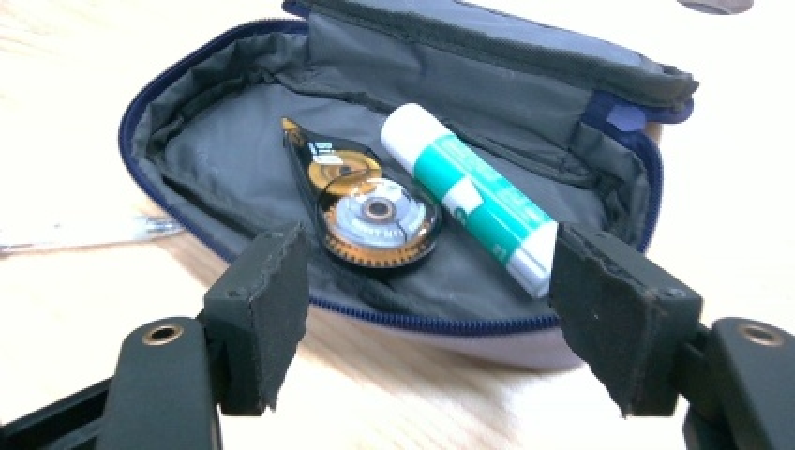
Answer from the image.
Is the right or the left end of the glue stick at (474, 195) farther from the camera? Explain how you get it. Ends: right (562, 280); left (391, 114)
Axis, left to right (right, down, forward): [0.56, 0.67, -0.48]
Result: left
